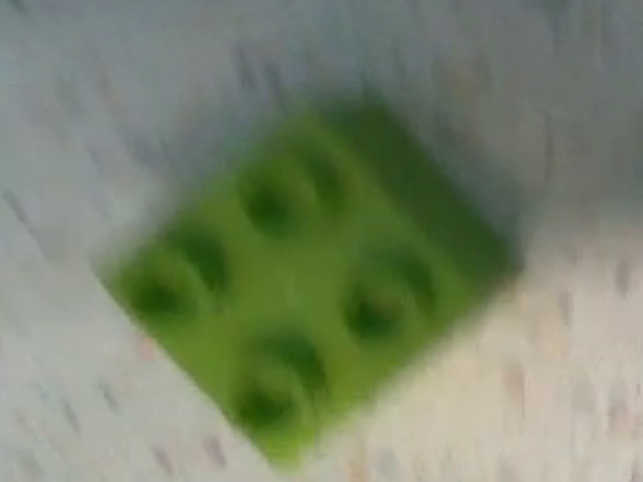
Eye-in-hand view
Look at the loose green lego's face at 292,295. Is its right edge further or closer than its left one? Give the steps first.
Normal (right, down, forward): x=-0.37, y=0.19, z=-0.91
Result: Closer
